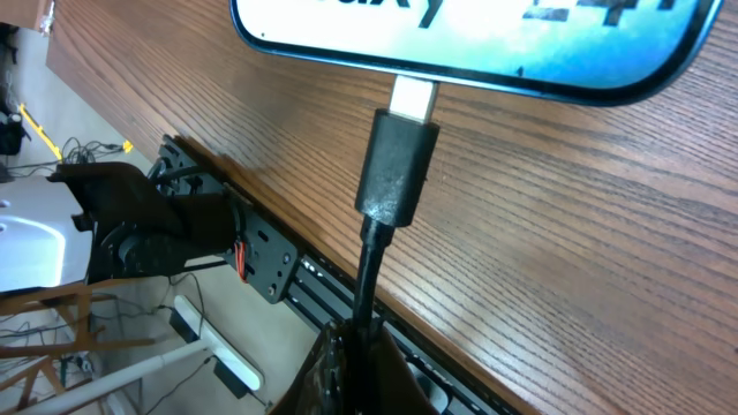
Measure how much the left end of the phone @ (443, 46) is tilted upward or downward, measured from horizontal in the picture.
5° up
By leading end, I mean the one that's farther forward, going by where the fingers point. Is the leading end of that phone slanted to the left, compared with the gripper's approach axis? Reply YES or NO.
YES
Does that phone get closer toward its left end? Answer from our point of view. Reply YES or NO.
NO
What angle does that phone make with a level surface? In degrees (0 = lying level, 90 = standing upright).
5°
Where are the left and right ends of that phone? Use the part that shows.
(232, 28) and (693, 68)
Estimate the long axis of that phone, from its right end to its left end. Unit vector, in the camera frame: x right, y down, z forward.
[-0.89, -0.25, 0.38]
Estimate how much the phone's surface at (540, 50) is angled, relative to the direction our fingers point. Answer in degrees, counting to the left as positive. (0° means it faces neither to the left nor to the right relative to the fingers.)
29
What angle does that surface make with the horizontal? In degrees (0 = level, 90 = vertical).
11°
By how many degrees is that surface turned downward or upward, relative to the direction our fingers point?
8° up
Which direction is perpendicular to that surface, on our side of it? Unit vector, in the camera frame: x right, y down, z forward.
[-0.48, 0.25, -0.84]
